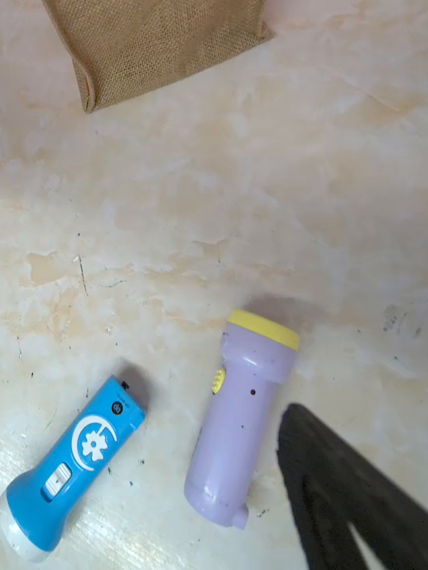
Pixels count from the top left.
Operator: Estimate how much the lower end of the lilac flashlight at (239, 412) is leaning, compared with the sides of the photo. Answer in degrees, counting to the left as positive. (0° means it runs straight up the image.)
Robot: 16
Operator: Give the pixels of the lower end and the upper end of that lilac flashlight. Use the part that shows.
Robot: (209, 520) and (265, 318)
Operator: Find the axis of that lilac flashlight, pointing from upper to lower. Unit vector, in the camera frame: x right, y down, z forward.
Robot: (-0.32, 0.94, -0.08)
